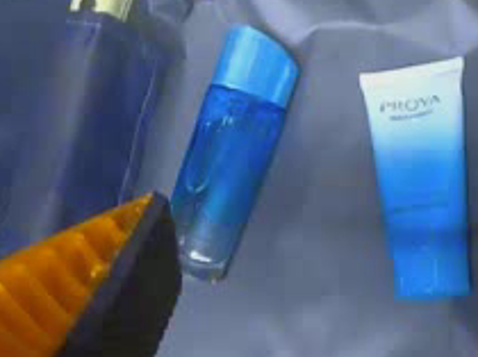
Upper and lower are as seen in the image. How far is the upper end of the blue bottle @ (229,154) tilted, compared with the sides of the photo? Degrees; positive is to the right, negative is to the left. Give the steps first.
Ends: upper (265,30); lower (195,277)
Result: 16
